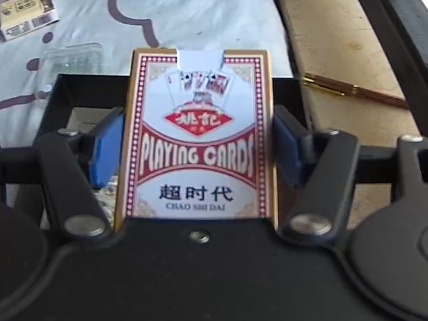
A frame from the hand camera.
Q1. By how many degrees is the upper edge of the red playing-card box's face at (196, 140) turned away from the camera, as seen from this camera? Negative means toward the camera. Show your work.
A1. Normal (right, down, forward): x=0.00, y=-0.24, z=-0.97
Result: 17

